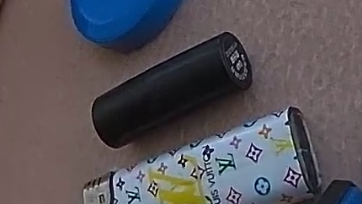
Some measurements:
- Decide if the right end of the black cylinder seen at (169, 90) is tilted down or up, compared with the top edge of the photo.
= up
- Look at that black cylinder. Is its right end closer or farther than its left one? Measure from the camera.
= closer
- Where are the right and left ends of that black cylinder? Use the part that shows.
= (245, 51) and (96, 131)
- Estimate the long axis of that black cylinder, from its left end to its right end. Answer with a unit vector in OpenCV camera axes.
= [0.76, -0.37, -0.54]
